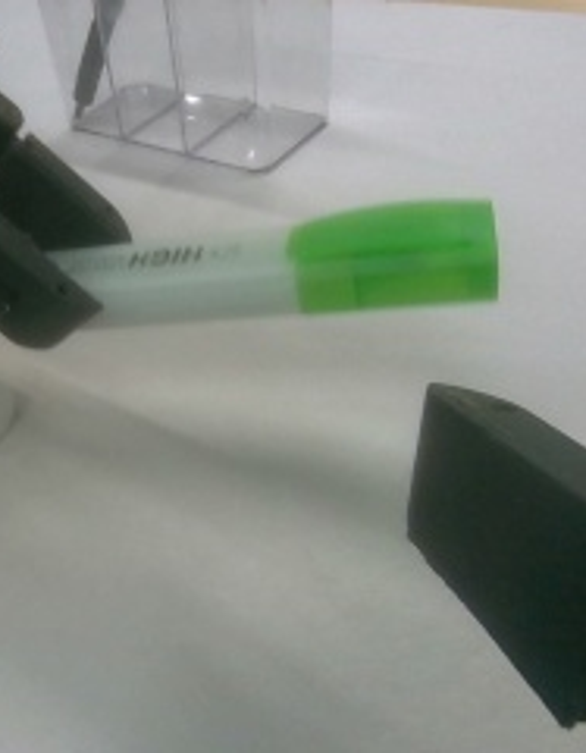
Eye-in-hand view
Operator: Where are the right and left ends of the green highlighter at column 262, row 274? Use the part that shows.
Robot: column 496, row 248 and column 56, row 297
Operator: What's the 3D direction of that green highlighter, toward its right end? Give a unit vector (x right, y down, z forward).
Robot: (0.98, -0.05, -0.20)
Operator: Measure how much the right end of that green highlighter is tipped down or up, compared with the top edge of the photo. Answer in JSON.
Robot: {"direction": "up", "degrees": 6}
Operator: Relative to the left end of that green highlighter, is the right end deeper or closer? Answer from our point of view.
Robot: Closer.
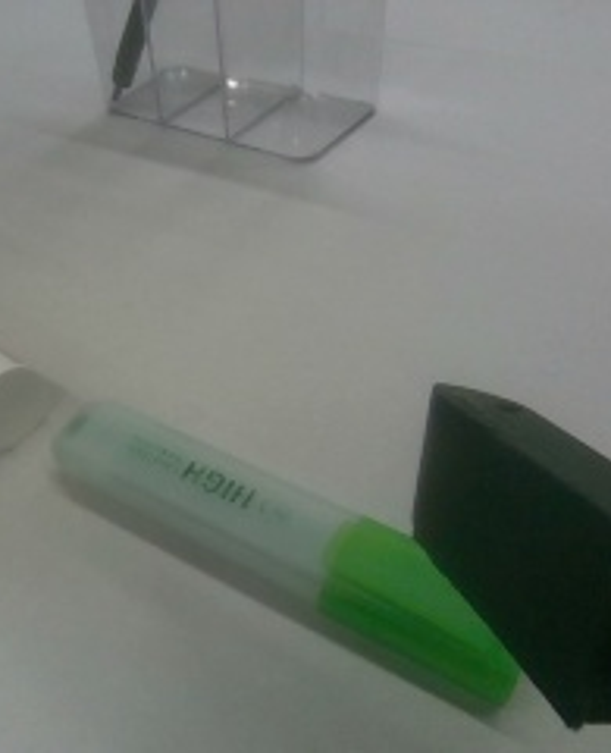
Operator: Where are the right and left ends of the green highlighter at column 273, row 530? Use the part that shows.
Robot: column 522, row 665 and column 68, row 419
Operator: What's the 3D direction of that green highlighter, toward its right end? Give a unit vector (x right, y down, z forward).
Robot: (0.88, 0.36, -0.32)
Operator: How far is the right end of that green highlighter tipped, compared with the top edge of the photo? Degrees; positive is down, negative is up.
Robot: 28
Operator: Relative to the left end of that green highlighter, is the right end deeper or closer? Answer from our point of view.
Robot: Closer.
